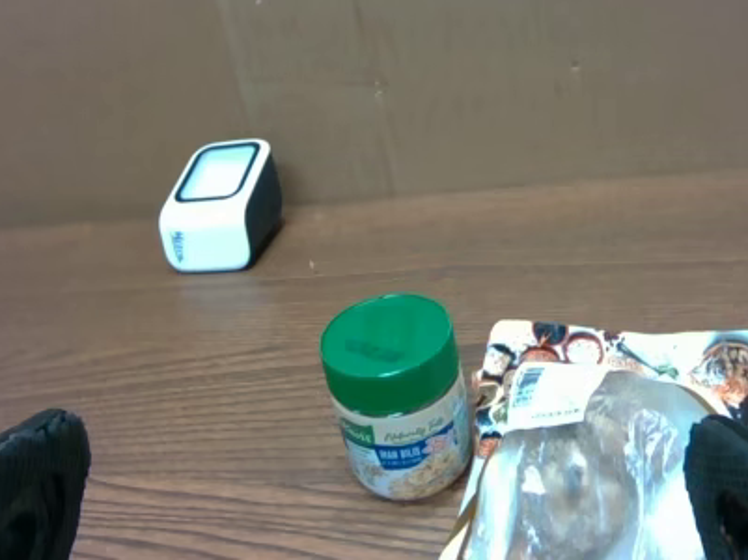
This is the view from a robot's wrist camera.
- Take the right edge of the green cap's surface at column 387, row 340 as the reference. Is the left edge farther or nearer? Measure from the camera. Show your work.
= Normal (right, down, forward): [-0.21, -0.80, -0.56]
Result: farther
